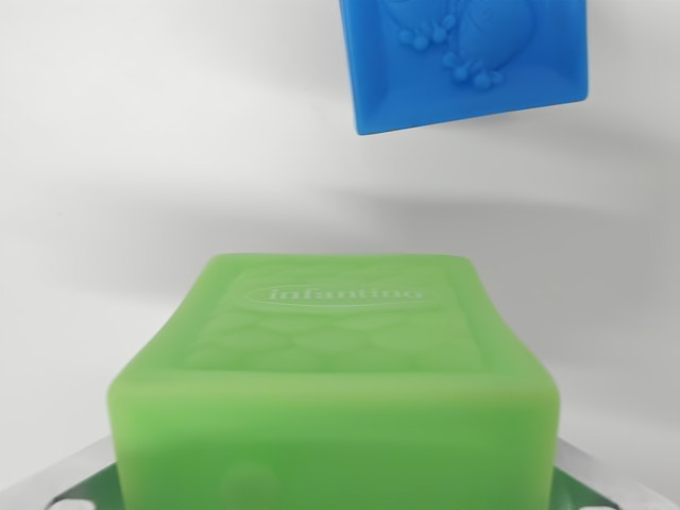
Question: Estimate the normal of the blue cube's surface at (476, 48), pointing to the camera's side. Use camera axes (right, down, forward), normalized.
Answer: x=-0.06, y=0.24, z=-0.97

